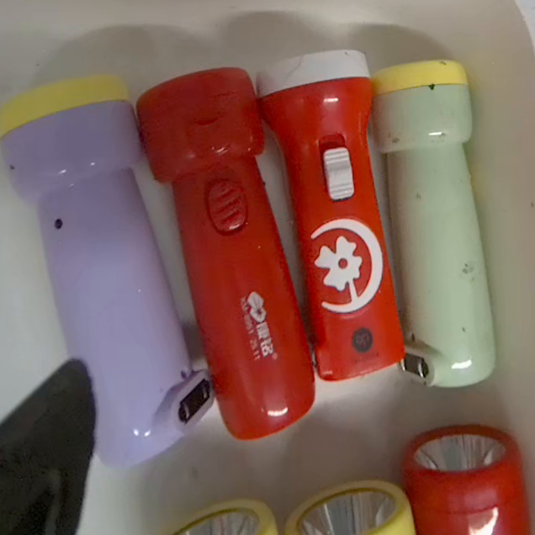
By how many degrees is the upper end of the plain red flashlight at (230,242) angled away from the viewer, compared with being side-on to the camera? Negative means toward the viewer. -3
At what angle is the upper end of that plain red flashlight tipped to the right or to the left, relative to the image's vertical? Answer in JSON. {"direction": "left", "degrees": 13}
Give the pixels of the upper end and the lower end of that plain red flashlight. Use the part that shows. (192,73) and (273,434)
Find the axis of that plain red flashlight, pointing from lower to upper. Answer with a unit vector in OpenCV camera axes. (-0.27, -0.96, -0.11)
